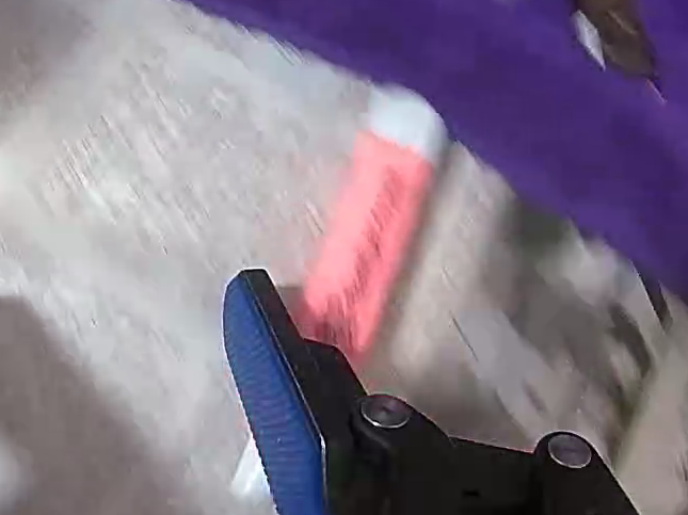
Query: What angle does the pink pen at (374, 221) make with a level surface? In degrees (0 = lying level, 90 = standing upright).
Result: 7 degrees
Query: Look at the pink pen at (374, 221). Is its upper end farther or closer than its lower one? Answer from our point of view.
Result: farther
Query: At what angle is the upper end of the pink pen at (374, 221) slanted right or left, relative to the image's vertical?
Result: 20 degrees right
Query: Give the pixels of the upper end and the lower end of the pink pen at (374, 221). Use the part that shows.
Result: (415, 93) and (324, 347)
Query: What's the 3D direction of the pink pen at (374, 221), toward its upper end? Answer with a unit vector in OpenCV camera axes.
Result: (0.35, -0.91, 0.24)
